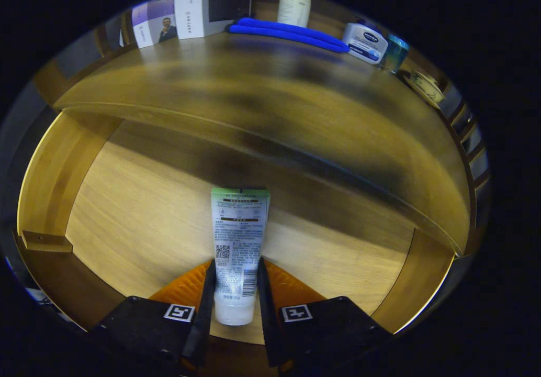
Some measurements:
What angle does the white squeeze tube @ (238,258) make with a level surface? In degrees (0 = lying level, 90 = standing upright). 13 degrees
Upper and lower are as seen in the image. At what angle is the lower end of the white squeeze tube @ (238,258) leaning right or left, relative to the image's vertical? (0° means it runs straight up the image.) 3 degrees left
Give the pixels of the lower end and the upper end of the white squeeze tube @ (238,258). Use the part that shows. (234,326) and (241,188)
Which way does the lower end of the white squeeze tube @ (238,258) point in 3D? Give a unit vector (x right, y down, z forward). [-0.04, 1.00, -0.04]
